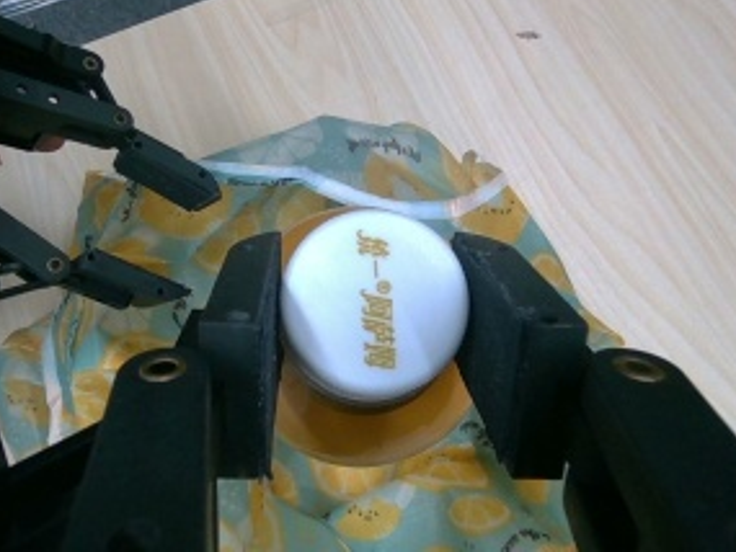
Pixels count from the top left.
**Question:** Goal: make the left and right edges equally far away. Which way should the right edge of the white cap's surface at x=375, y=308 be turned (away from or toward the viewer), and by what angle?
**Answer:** turn it toward the viewer by 8 degrees

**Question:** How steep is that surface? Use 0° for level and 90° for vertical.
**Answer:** 3 degrees

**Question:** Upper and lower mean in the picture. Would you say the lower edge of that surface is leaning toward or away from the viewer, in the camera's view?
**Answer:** toward the viewer

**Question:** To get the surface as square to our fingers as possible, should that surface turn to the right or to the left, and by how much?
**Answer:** turn it to the left by 2 degrees

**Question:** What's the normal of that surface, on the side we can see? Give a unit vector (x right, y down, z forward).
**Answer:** [0.12, -0.27, -0.96]

